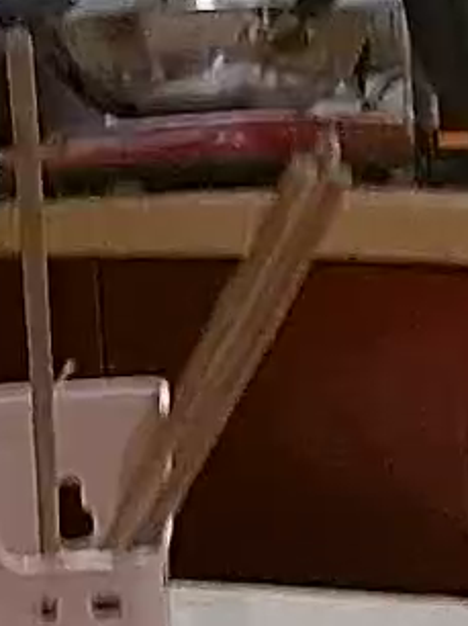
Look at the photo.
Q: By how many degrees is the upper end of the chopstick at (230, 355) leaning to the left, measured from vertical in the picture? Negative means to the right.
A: -27
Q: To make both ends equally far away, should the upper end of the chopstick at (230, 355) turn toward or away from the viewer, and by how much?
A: turn it away from the viewer by 30°
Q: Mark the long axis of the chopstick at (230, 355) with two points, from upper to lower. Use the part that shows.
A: (333, 156) and (125, 555)
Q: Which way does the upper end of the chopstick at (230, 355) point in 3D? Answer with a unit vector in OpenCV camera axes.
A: (0.41, -0.79, -0.46)
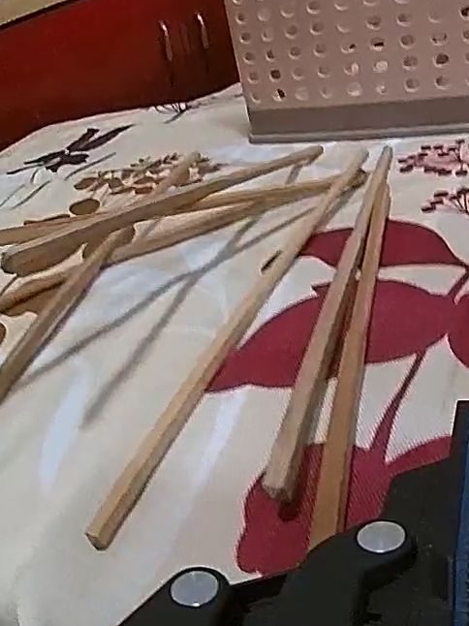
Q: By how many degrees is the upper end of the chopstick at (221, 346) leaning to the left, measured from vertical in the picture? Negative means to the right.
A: -35
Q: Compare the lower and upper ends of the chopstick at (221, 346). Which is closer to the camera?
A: lower
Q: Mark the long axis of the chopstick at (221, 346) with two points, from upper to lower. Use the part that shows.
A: (367, 155) and (95, 546)
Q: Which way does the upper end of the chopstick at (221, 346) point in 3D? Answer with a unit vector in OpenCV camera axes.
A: (0.47, -0.61, 0.64)
